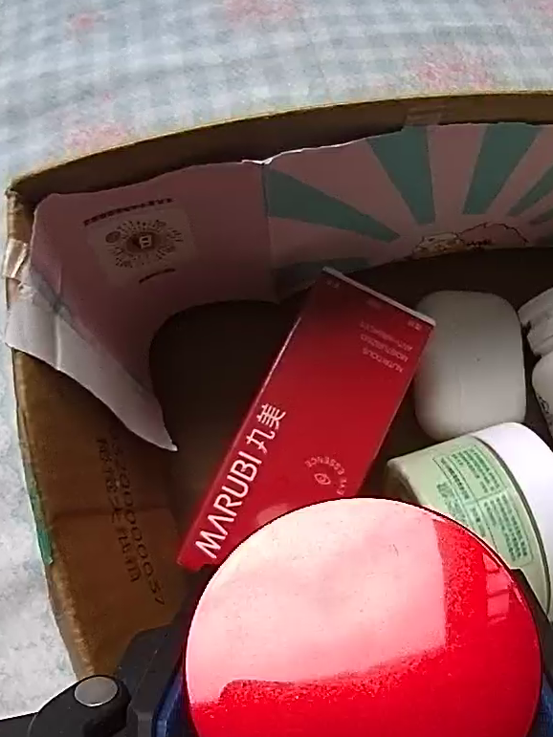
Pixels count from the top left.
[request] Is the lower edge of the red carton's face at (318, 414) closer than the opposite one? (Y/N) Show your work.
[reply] Normal (right, down, forward): (-0.02, -0.23, -0.97)
Result: Y
